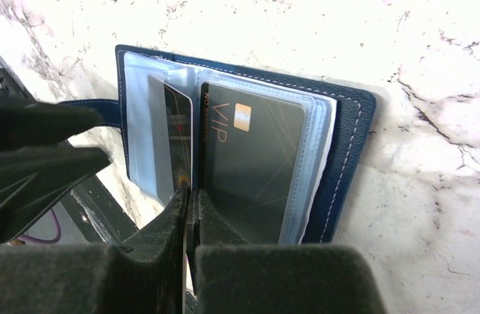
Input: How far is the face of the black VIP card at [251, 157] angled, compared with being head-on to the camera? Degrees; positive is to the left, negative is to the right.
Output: 37
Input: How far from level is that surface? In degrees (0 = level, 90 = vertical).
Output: 0 degrees
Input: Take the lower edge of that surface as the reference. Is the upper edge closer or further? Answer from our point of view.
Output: Closer
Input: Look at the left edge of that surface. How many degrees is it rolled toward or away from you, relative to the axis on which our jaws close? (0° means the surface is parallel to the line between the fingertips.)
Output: Away by 44 degrees
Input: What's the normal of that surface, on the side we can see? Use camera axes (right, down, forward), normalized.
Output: [-0.60, 0.28, -0.75]
